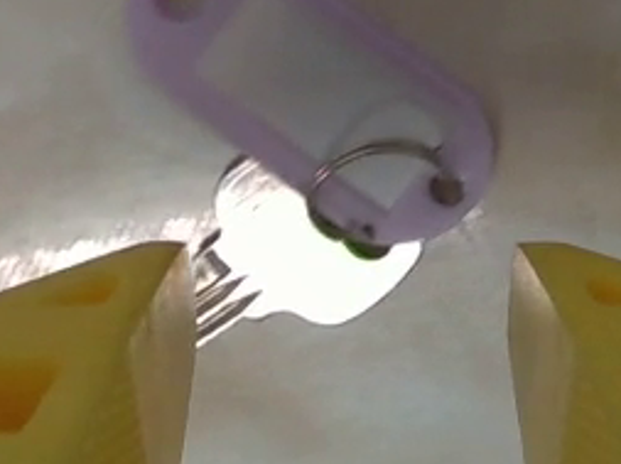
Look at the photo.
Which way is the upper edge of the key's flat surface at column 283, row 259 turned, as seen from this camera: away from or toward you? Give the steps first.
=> Normal (right, down, forward): x=-0.13, y=0.48, z=-0.86
Result: Toward
